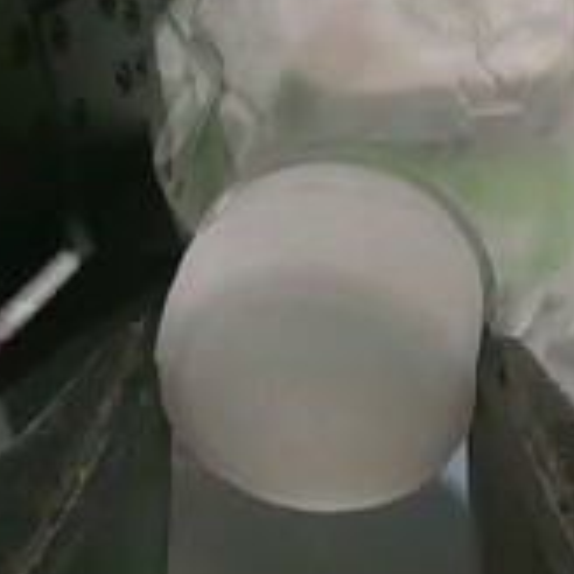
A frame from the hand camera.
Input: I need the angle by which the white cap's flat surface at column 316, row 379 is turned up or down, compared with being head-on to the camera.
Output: 23 degrees down
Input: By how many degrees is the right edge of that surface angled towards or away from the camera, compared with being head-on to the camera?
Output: 5 degrees towards the camera
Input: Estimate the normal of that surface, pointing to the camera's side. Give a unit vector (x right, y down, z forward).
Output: [-0.10, 0.33, -0.94]
